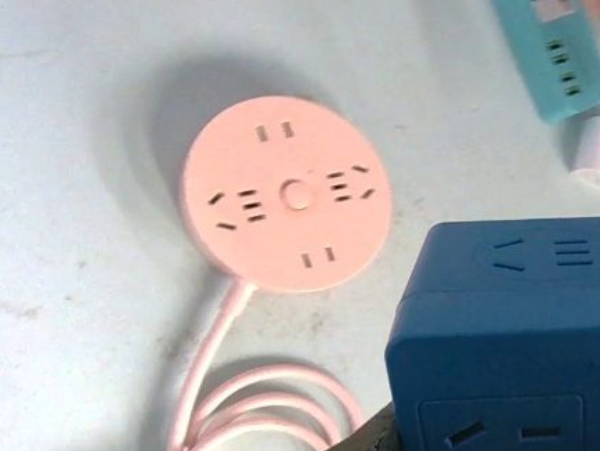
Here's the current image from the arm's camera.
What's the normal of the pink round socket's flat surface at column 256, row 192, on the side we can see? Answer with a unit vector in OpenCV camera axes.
(0.23, -0.11, -0.97)

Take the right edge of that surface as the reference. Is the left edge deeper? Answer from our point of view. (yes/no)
no

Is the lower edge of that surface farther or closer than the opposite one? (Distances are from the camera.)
closer

